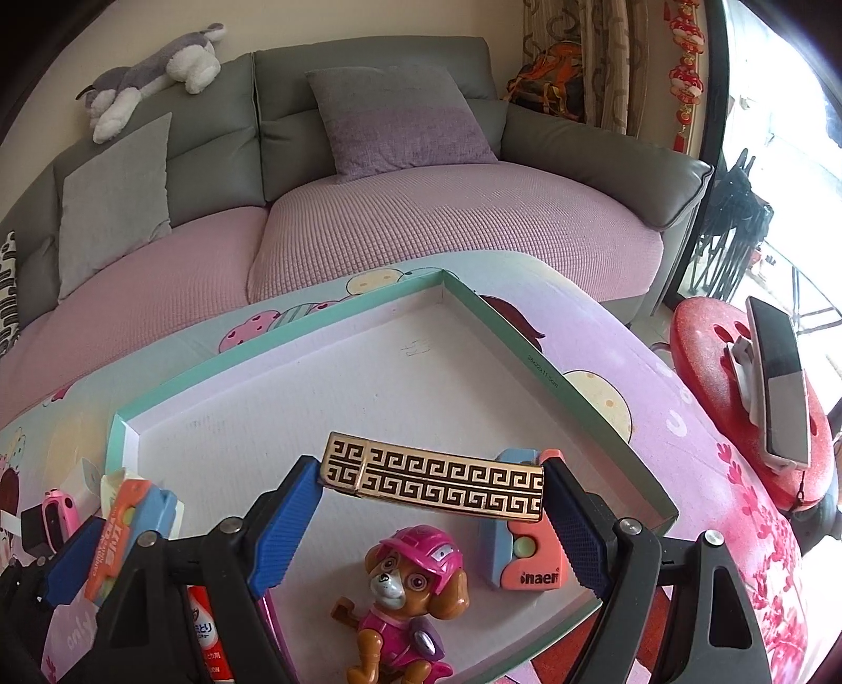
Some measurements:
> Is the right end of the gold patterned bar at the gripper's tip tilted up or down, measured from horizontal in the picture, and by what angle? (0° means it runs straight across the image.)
11 degrees down
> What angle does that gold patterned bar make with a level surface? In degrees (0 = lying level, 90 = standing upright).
4 degrees
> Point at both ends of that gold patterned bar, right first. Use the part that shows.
(543, 498) and (322, 456)
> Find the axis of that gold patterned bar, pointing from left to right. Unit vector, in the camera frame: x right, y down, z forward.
[0.98, 0.15, -0.15]
